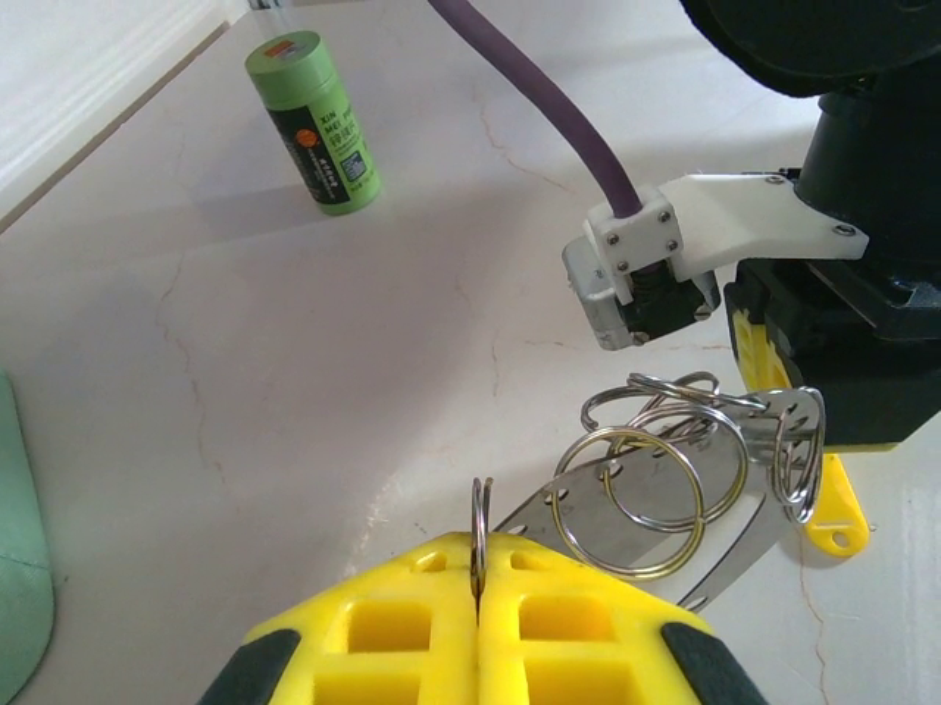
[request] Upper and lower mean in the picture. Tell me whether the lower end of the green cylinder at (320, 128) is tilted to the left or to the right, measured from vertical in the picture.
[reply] To the right
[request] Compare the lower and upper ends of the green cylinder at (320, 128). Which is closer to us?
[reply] The upper end
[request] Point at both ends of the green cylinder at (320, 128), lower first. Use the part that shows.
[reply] (358, 209) and (276, 37)
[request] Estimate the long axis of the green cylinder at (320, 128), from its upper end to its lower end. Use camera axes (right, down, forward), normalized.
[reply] (0.24, 0.61, 0.76)
